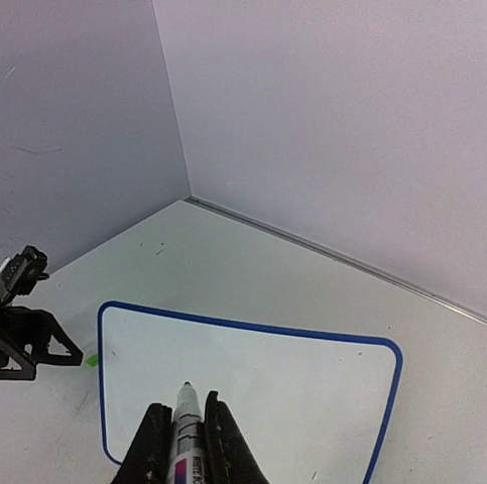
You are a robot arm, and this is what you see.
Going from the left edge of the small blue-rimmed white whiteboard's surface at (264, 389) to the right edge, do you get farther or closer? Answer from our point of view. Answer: closer
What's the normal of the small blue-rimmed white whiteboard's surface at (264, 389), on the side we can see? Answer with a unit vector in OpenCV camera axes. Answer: (-0.29, 0.00, -0.96)
